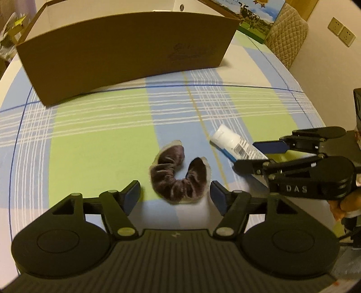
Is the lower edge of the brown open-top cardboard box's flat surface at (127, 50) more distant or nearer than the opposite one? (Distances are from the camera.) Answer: more distant
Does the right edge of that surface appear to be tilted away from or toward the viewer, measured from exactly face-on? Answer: away
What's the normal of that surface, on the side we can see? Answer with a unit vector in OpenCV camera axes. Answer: [0.44, 0.85, -0.29]
